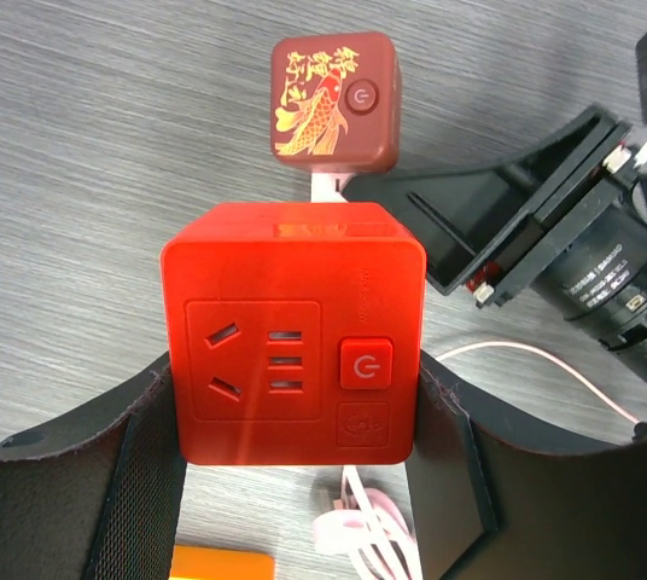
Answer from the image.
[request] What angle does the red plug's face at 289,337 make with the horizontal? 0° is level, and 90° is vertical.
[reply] 7 degrees
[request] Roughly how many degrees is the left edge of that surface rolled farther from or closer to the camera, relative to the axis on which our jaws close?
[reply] 0 degrees
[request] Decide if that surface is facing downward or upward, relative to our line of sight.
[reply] downward
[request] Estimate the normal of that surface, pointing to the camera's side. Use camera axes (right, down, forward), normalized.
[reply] [0.03, 0.27, -0.96]
